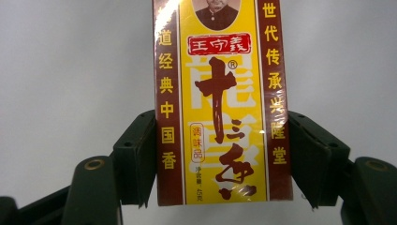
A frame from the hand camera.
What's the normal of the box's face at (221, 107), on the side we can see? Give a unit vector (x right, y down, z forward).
(-0.01, -0.05, -1.00)
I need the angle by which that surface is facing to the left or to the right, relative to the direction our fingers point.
0 deg
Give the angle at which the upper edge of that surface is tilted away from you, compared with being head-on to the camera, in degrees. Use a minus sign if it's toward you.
5
